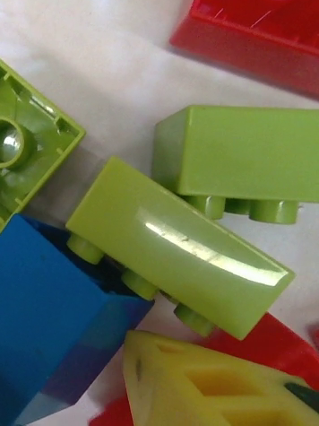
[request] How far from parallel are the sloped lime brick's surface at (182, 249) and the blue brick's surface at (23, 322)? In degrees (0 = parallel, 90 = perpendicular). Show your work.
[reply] Normal (right, down, forward): (0.02, 0.13, -0.99)
Other normal: (-0.13, -0.12, -0.98)
Result: 17°
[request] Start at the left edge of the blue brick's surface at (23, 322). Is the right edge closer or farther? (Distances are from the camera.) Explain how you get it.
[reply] Normal (right, down, forward): (-0.13, -0.12, -0.98)
Result: Closer
